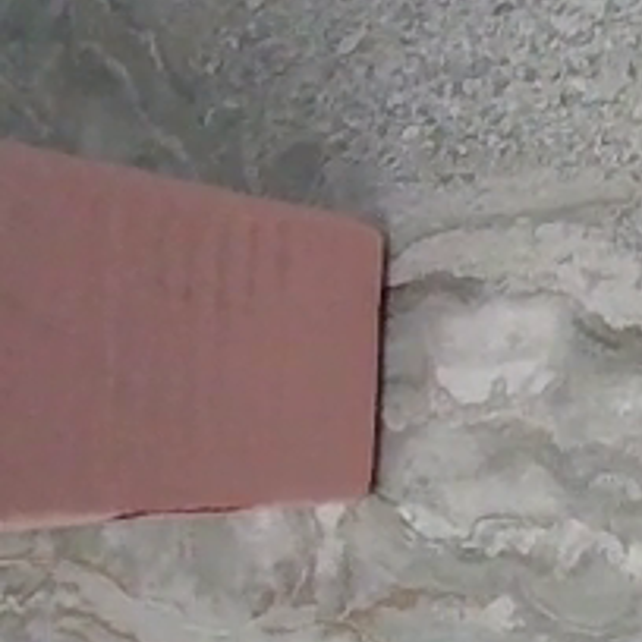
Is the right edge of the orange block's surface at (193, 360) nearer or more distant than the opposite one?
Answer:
More distant.
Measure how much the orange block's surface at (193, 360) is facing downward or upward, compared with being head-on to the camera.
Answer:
0 degrees.
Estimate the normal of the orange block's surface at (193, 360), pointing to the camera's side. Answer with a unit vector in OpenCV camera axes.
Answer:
[0.66, -0.02, -0.75]
